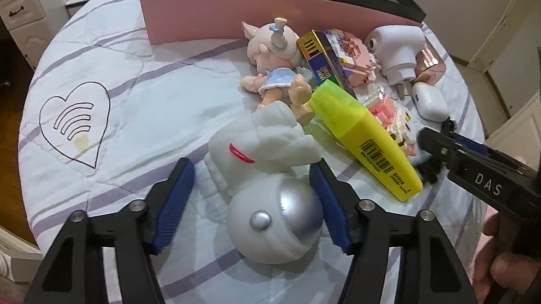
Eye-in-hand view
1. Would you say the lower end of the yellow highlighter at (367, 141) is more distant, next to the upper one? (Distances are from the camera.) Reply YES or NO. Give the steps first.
Ends: lower (414, 196); upper (316, 88)
Axis, upper to lower (right, down, forward): (0.72, 0.68, 0.14)
Result: YES
